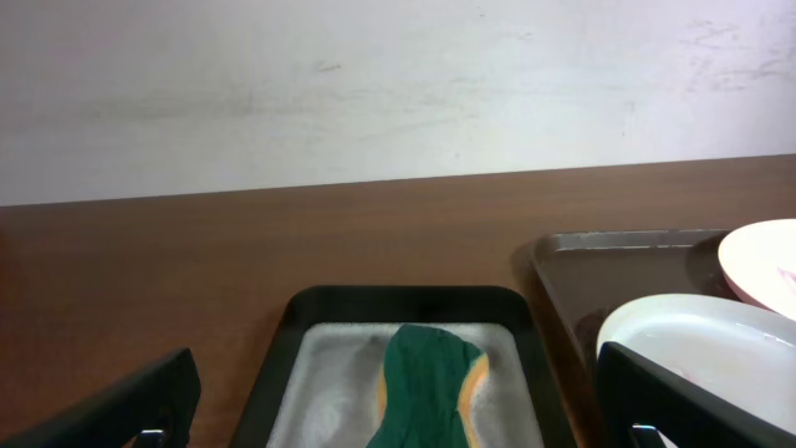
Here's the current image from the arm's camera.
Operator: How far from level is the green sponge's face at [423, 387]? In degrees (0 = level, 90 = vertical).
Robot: 5 degrees
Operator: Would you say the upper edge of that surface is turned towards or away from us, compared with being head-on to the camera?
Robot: away
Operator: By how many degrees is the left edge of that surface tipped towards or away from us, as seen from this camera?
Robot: 5 degrees away
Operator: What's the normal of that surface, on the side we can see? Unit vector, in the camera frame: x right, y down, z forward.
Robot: [-0.11, -0.85, -0.52]
